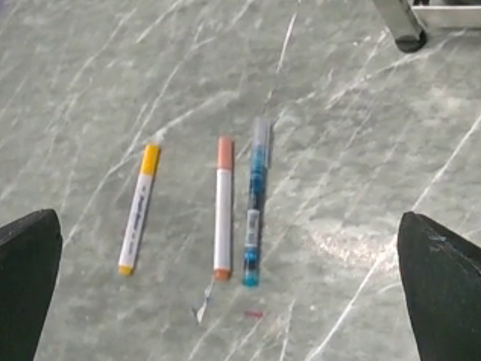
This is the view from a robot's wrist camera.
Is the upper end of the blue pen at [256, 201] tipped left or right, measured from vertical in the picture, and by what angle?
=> right by 5°
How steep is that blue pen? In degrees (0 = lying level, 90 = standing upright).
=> 0°
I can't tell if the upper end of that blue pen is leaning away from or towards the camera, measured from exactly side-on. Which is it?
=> away from the camera
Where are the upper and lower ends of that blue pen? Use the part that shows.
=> [262, 118] and [249, 286]
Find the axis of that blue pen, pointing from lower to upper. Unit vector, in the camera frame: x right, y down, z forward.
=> x=0.09, y=-0.94, z=0.33
